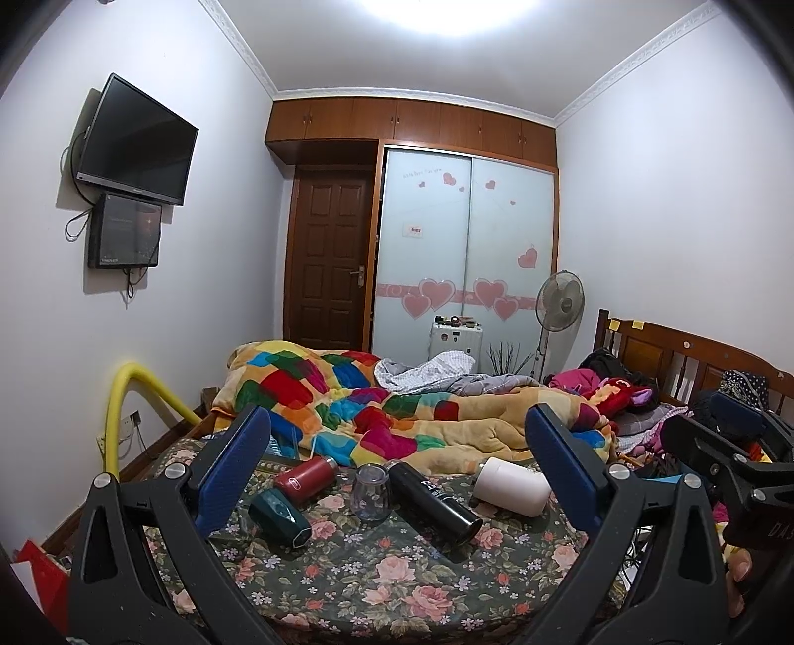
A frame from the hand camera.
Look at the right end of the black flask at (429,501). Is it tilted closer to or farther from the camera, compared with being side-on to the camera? closer to the camera
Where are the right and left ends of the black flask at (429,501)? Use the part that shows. (473,537) and (386,463)
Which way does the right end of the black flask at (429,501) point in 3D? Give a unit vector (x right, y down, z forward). [0.58, 0.22, -0.78]
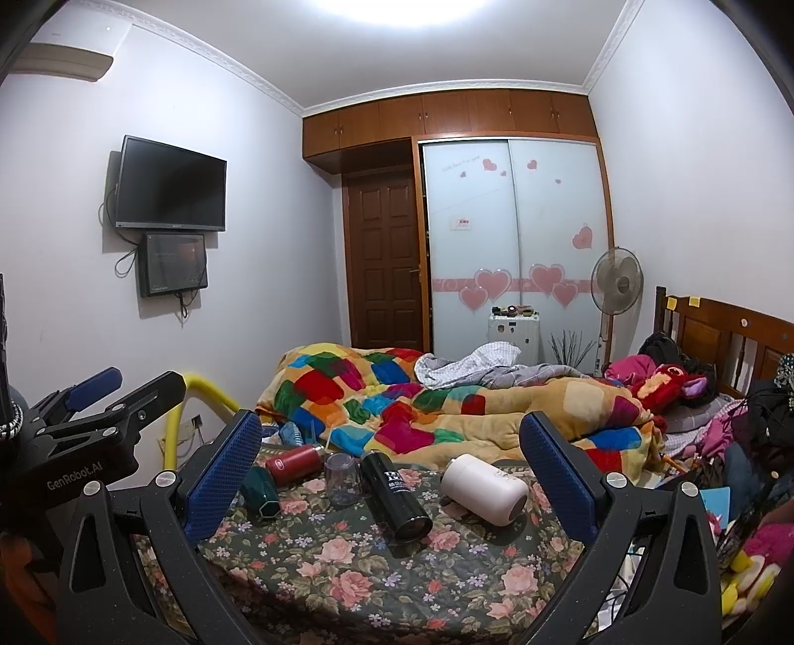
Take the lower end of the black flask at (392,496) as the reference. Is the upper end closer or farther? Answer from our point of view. farther
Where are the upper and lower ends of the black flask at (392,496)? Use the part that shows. (369,450) and (417,540)
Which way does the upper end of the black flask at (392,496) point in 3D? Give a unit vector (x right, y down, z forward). [-0.36, -0.22, 0.91]
